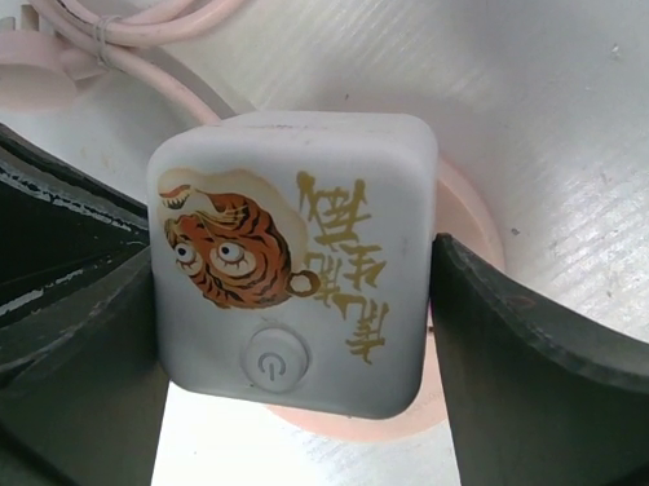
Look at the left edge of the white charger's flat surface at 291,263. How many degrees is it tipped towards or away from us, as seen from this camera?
11° away from us
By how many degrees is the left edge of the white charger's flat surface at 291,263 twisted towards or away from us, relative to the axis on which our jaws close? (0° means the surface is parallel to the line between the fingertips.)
7° away from us
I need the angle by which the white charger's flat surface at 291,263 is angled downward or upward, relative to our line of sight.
20° downward
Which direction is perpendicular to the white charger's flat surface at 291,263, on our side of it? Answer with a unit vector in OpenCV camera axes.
[-0.12, 0.31, -0.94]
